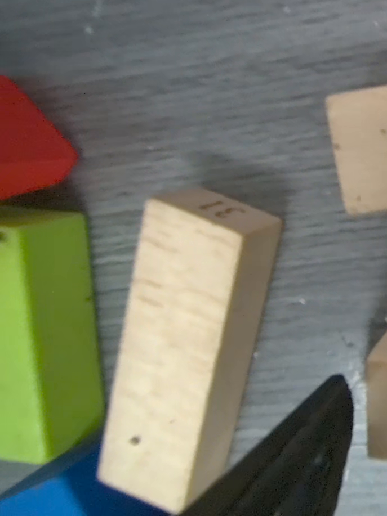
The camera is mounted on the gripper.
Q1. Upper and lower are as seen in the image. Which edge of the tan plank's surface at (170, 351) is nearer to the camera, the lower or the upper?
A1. Upper.

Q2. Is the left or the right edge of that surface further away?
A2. Left.

